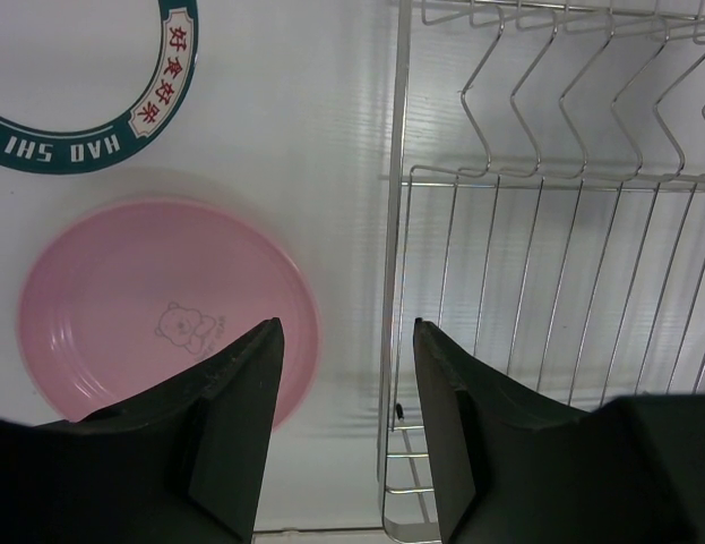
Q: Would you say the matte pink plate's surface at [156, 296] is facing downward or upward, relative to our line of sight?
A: Down.
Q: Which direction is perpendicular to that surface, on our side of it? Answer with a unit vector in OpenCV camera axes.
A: [0.12, 0.33, -0.94]
